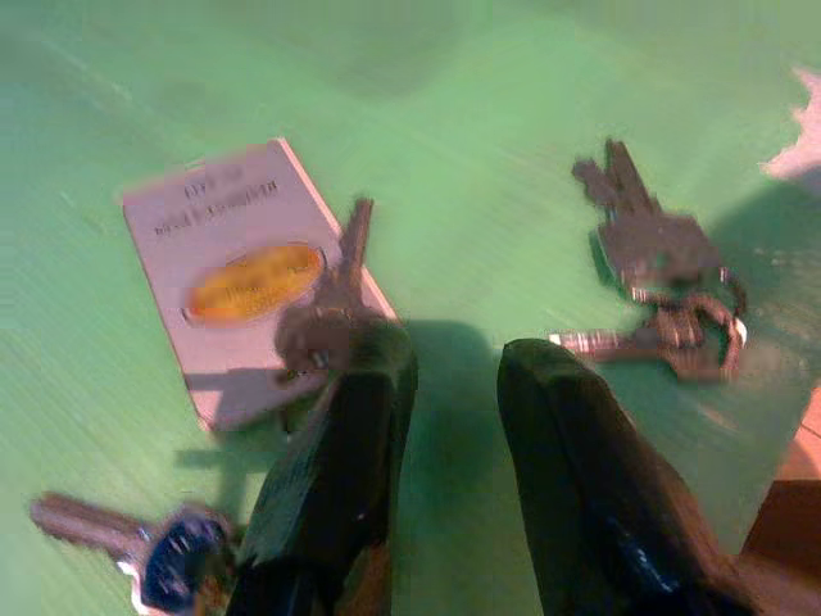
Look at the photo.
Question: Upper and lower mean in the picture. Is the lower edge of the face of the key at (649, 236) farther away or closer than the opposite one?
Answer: closer

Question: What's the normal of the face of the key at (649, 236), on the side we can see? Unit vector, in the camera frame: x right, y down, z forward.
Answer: (0.01, -0.56, -0.83)

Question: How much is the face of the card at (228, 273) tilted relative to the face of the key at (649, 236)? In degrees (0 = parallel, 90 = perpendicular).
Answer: 5°

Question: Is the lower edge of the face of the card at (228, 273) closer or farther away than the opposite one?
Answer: closer

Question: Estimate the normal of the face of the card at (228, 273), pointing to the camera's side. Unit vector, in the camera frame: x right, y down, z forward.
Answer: (-0.06, -0.50, -0.86)

